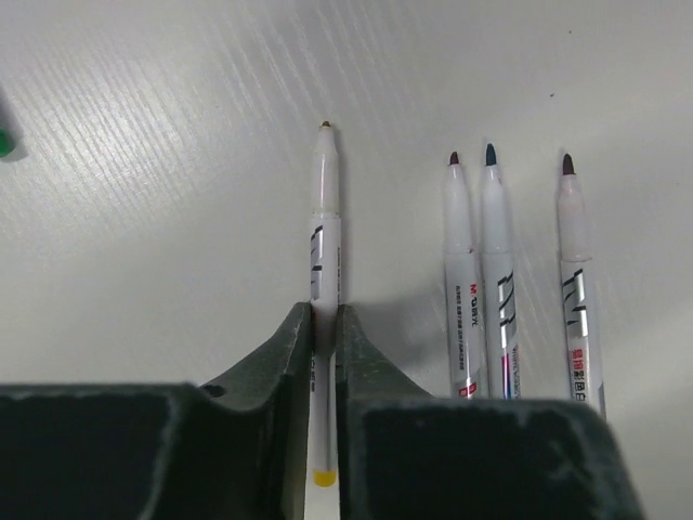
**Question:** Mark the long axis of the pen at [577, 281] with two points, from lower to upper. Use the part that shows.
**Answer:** [588, 414] and [566, 154]

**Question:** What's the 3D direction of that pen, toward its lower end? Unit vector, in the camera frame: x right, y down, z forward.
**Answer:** x=0.17, y=0.98, z=0.14

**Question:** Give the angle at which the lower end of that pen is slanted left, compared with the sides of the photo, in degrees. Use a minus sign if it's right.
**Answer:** -5

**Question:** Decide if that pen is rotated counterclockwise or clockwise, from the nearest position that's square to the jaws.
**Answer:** Counterclockwise

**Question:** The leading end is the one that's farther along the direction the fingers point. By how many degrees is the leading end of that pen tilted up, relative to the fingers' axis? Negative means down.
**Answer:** 49

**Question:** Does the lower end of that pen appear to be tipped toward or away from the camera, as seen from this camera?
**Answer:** Away from the camera

